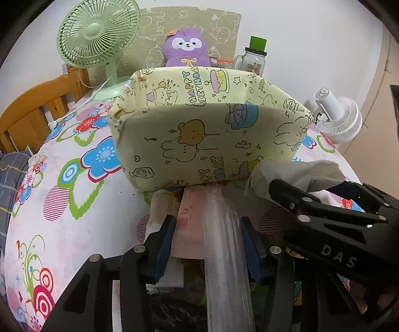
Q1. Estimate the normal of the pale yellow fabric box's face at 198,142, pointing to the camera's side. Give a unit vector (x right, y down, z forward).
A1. [0.22, 0.75, -0.62]

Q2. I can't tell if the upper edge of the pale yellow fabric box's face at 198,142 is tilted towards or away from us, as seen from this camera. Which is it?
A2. Towards

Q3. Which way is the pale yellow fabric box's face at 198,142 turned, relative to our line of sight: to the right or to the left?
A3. Right

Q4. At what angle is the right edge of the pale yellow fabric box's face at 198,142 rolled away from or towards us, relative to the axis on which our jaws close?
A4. 14 degrees away

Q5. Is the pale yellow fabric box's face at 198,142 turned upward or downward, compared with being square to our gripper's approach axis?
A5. Down

